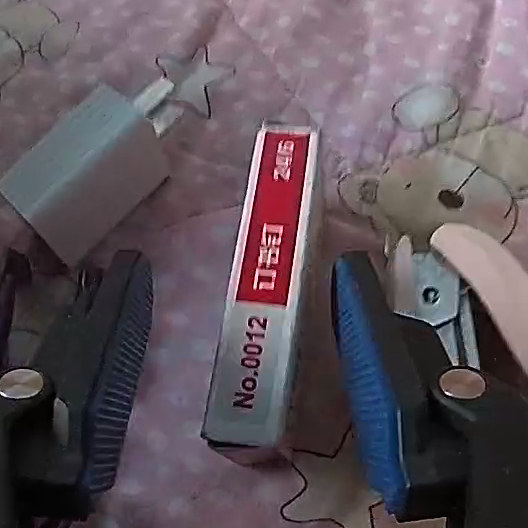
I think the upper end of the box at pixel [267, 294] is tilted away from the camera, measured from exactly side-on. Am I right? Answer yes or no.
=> Yes.
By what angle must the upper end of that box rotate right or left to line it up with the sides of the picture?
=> Turn it left by 7°.
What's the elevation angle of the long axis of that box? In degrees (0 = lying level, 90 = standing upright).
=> 0°.
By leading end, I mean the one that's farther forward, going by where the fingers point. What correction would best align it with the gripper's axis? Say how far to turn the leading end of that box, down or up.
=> Turn it down by 39°.
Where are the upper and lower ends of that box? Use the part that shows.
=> [288, 125] and [244, 461]
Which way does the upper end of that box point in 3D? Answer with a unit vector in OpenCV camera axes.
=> [0.12, -0.92, 0.37]
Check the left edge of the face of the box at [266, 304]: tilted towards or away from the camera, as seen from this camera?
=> Away from the camera.
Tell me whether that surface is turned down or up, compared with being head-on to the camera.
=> Up.
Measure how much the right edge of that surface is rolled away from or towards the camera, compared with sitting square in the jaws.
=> Towards the camera by 12°.
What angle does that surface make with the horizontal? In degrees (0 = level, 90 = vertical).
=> 3°.
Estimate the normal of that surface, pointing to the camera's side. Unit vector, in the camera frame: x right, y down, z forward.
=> [-0.18, -0.38, -0.91]
